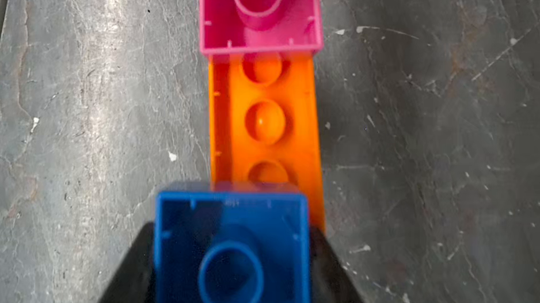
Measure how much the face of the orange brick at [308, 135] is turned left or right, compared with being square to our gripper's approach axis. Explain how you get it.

Normal (right, down, forward): [0.09, 0.09, -0.99]
Fingers: [-0.05, -0.69, 0.72]
Result: 1 degree right

